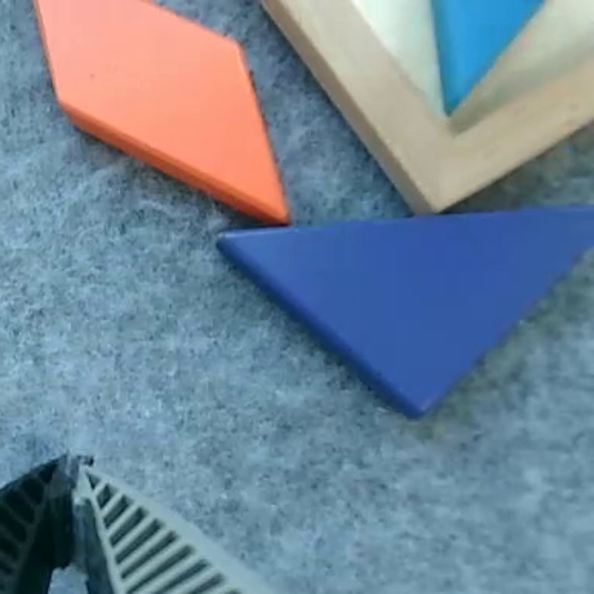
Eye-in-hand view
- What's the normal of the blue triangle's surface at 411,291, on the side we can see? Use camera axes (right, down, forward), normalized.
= [0.09, -0.17, -0.98]
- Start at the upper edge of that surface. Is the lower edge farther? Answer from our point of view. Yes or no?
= no
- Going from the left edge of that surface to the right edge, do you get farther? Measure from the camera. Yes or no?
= yes
